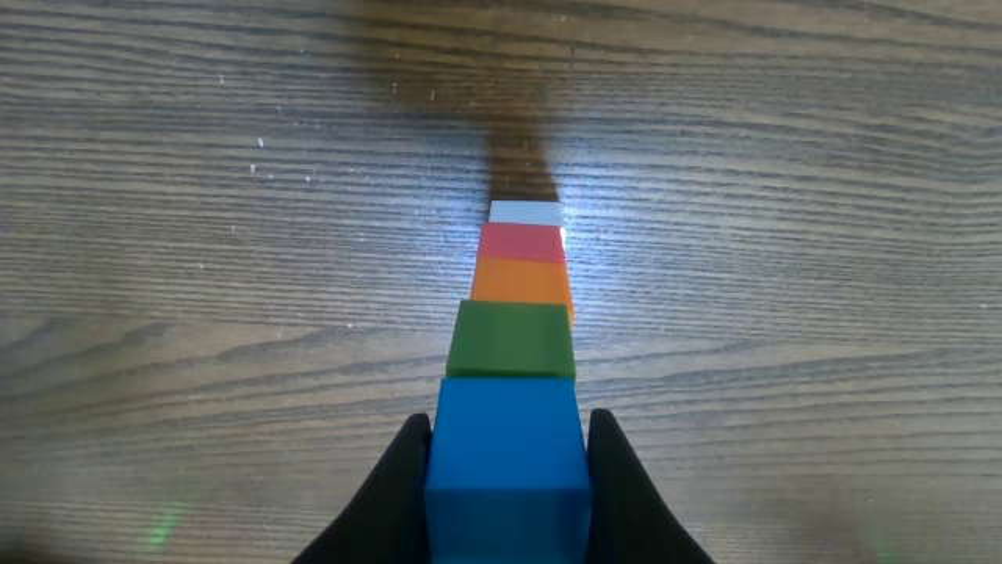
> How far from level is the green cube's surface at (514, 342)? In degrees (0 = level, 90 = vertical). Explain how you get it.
Normal (right, down, forward): [0.03, -0.83, -0.56]
Up: [-0.02, 0.46, -0.89]
Result: 83 degrees
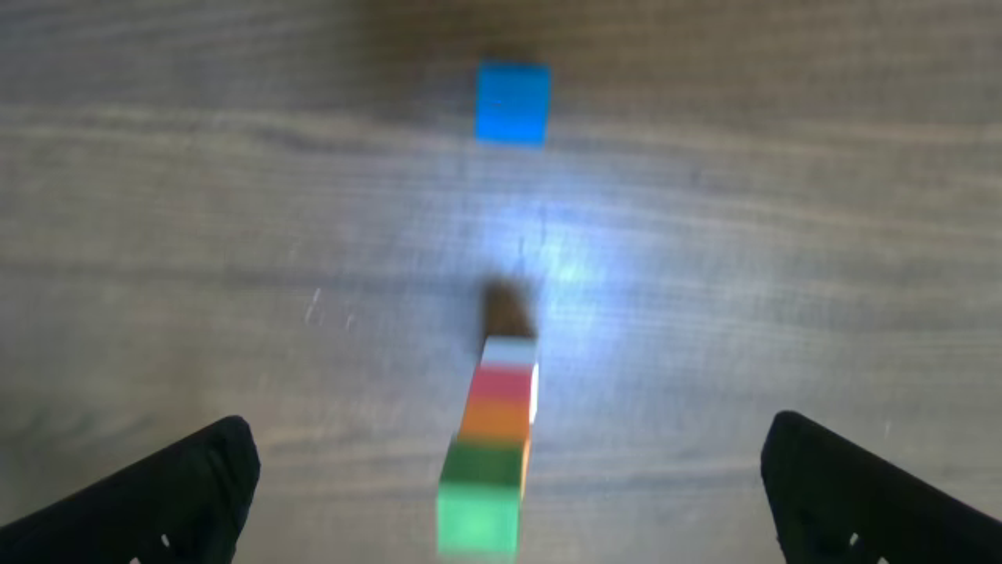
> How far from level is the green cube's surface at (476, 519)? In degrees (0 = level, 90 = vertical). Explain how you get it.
Normal (right, down, forward): [-0.06, 0.33, -0.94]
Up: [-0.07, 0.33, -0.94]
Result: 1 degree
